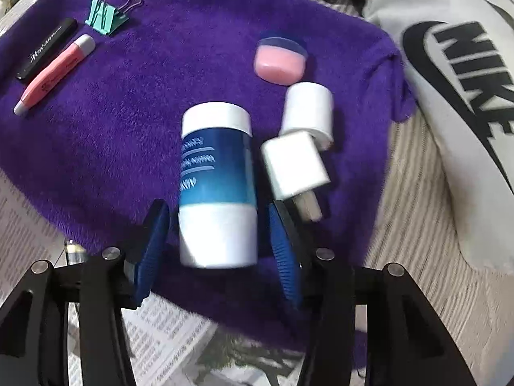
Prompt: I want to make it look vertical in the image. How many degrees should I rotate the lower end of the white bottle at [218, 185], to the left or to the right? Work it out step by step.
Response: Ends: lower [221, 268]; upper [216, 102]
Result: Turn it 2 degrees left.

